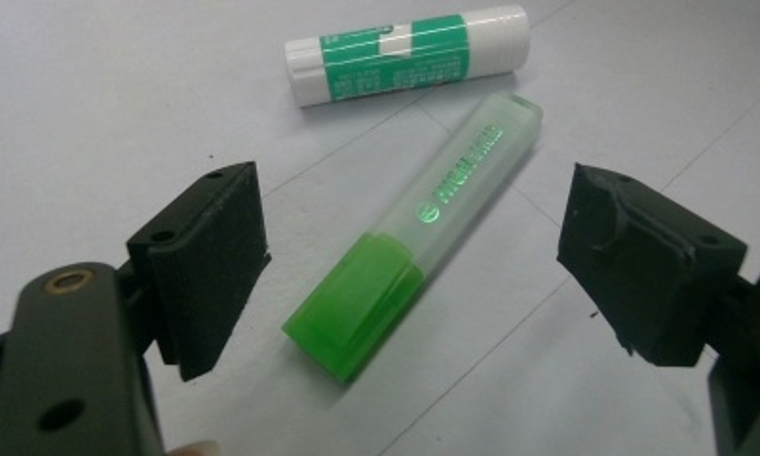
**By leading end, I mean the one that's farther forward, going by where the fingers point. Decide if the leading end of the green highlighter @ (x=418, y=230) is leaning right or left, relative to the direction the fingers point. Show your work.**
Ends: upper (x=528, y=98); lower (x=312, y=357)
Axis, lower to upper (right, down, forward): x=0.62, y=-0.71, z=0.34
Fingers: x=0.01, y=-0.30, z=0.95
Result: Right.

